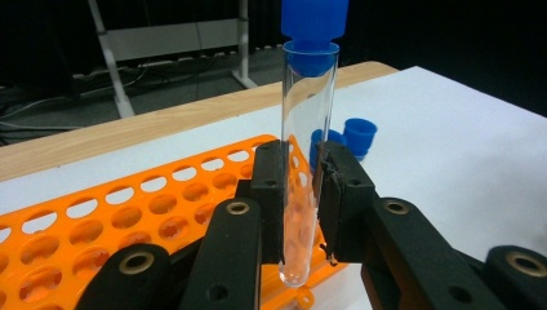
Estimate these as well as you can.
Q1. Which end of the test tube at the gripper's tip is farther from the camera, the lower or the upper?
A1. Lower.

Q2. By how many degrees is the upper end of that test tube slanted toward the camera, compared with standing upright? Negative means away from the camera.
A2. -5

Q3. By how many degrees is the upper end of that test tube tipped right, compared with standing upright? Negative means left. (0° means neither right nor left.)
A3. -6

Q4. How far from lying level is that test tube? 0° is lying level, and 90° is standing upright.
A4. 82°.

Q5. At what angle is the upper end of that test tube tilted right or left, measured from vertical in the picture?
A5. 3° right.

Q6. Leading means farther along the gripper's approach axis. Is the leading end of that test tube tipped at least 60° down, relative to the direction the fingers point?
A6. Yes.

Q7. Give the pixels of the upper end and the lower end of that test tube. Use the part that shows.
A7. [307, 42] and [295, 286]

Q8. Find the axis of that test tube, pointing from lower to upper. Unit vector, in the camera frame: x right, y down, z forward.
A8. [-0.01, -0.84, -0.54]

